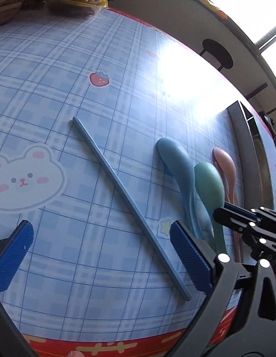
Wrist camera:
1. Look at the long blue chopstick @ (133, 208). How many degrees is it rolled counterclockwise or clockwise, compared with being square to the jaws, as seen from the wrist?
34 degrees counterclockwise
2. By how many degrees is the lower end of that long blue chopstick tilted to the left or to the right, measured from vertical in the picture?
32 degrees to the right
